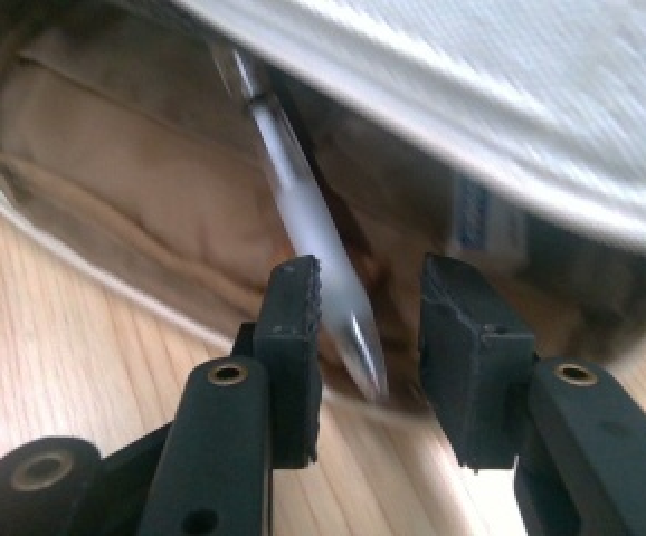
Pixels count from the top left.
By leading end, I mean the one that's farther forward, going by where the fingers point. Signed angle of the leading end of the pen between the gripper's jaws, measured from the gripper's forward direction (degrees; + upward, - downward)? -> 43
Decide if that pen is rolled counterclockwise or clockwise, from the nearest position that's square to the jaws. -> Counterclockwise.
